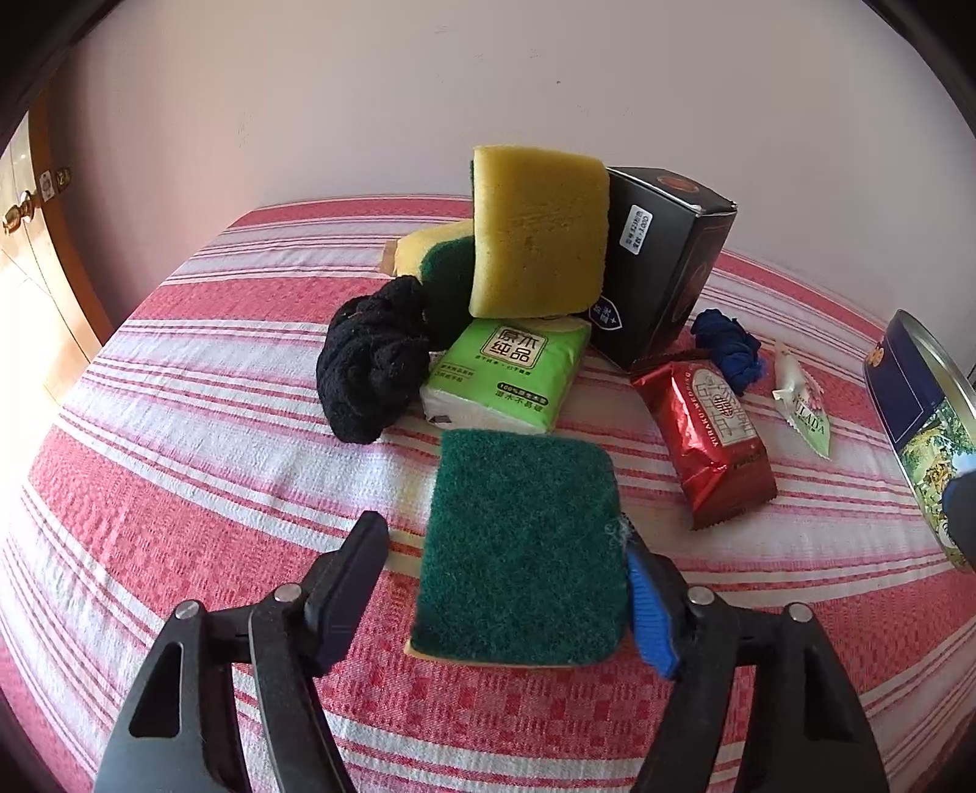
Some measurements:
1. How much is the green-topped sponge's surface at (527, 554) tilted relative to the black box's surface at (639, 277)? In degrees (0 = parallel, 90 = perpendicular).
89°
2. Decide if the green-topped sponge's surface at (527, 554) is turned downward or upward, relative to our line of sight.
up
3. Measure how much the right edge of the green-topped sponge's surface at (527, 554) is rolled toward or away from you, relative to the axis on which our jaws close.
away by 1°
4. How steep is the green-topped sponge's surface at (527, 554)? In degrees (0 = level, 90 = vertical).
2°
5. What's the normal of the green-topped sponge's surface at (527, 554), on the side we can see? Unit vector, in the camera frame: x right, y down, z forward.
(0.03, -0.65, -0.76)
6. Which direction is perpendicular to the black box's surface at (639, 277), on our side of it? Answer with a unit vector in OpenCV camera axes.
(-0.71, 0.51, -0.49)
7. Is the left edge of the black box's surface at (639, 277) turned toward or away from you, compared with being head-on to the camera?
away
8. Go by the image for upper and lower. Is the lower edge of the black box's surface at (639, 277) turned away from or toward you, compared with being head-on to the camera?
away
